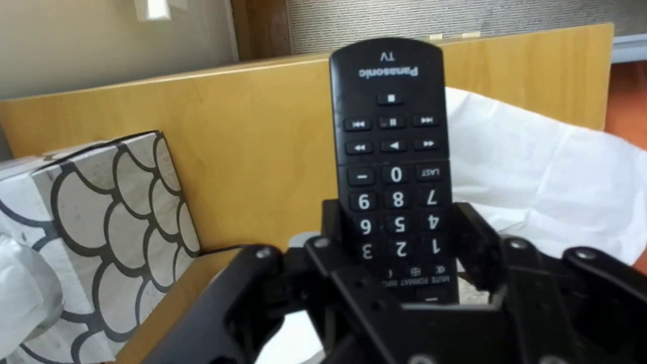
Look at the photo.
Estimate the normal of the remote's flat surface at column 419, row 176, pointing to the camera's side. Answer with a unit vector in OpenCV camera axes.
(0.02, -0.04, -1.00)

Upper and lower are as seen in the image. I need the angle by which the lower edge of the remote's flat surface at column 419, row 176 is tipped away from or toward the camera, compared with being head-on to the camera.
3 degrees toward the camera

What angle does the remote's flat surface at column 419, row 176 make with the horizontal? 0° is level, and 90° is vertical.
20 degrees

